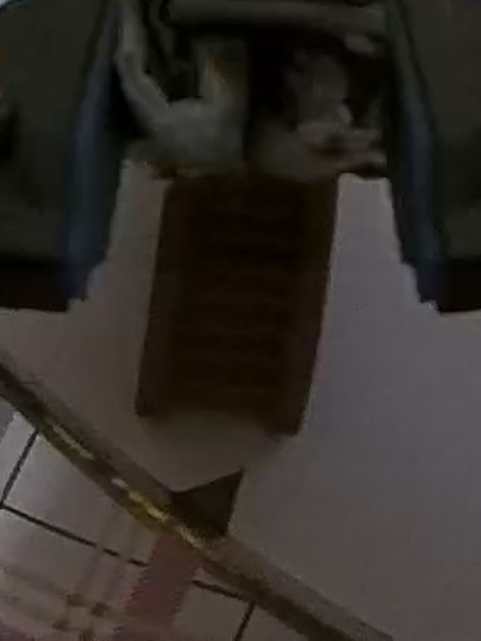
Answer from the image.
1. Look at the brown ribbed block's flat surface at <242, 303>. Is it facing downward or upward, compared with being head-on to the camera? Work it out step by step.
Normal (right, down, forward): x=0.04, y=-0.14, z=-0.99
Result: Up
